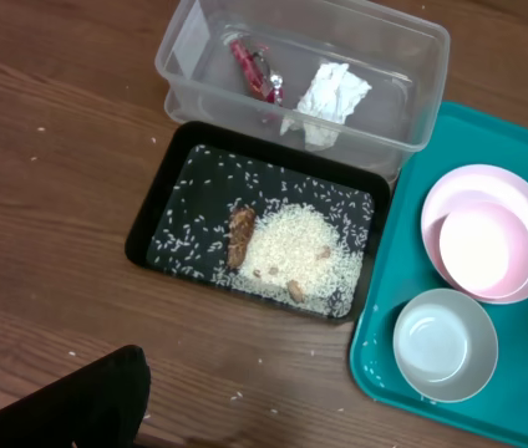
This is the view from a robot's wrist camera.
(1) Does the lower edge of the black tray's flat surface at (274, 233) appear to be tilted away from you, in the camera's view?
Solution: No
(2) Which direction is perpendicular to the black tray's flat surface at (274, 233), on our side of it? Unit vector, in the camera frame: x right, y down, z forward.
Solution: (-0.04, -0.31, -0.95)
